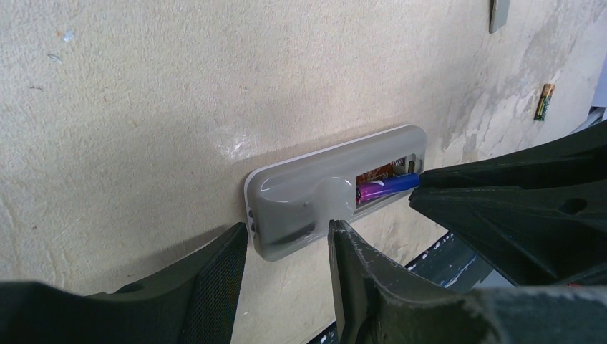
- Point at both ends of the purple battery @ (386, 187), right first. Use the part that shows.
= (419, 179) and (354, 194)
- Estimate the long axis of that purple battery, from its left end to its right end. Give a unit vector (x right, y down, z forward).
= [0.91, -0.17, 0.37]
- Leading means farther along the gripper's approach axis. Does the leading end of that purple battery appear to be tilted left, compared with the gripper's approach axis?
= No
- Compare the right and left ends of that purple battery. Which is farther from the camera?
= The right end
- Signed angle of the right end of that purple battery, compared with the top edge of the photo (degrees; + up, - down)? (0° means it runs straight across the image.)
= 13
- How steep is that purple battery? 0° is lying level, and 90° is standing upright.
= 12 deg
